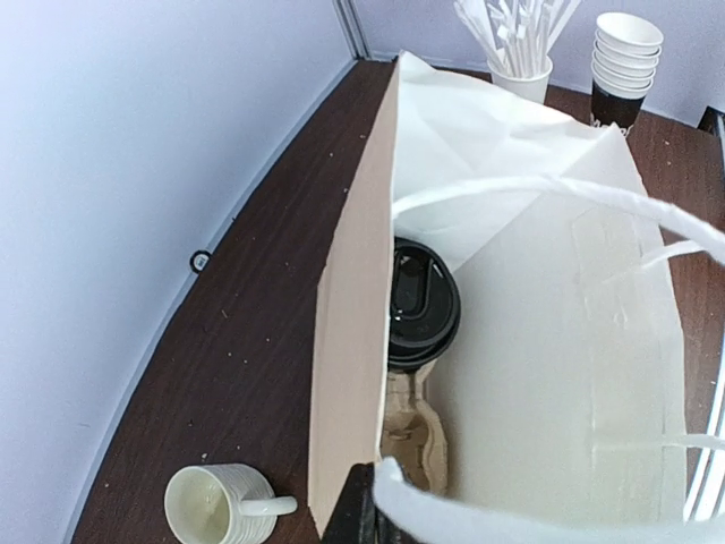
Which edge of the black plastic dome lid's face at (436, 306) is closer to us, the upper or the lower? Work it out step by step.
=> Normal (right, down, forward): [0.13, -0.26, -0.96]
Result: the lower edge
